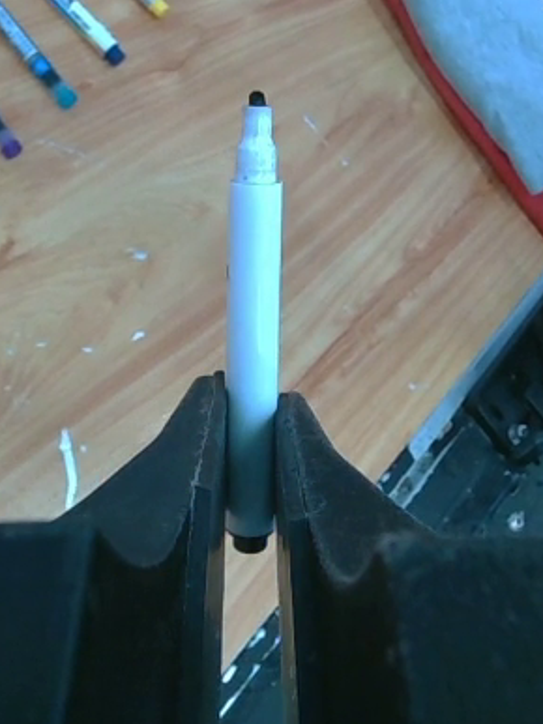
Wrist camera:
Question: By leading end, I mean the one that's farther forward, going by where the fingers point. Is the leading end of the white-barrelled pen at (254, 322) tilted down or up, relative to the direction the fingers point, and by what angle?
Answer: 51 degrees up

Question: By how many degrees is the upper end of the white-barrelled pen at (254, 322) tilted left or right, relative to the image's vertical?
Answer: 1 degree right

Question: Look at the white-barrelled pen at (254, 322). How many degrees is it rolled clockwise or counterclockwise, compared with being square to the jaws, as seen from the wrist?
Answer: 0 degrees

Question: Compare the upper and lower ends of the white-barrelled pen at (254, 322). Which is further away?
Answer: the lower end

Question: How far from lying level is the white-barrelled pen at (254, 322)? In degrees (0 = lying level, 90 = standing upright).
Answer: 30 degrees

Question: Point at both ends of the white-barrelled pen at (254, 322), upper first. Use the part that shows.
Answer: (259, 92) and (250, 552)

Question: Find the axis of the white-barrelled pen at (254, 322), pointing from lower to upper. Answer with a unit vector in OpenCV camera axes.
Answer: (0.02, -0.97, -0.25)

